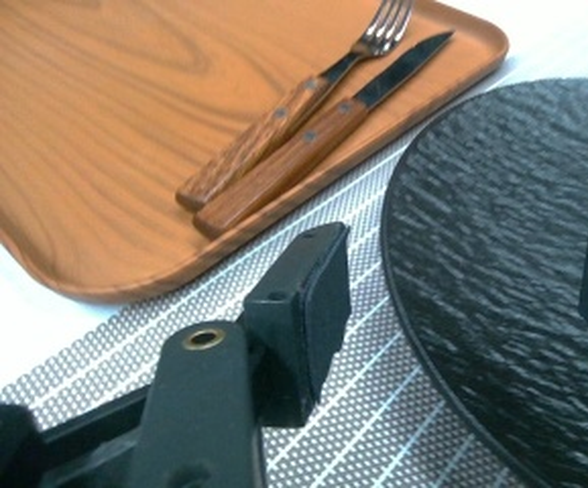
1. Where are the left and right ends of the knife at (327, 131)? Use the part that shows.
(204, 234) and (449, 30)
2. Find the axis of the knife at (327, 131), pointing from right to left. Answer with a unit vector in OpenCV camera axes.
x=-0.60, y=0.64, z=-0.47
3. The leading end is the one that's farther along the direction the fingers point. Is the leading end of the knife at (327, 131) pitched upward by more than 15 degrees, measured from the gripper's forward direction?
yes
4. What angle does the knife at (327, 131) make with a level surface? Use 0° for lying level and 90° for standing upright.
2 degrees
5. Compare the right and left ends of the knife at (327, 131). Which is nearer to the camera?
left
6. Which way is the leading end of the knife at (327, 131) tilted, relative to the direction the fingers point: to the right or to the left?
right
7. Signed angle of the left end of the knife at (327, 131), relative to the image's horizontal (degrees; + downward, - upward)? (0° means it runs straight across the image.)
40
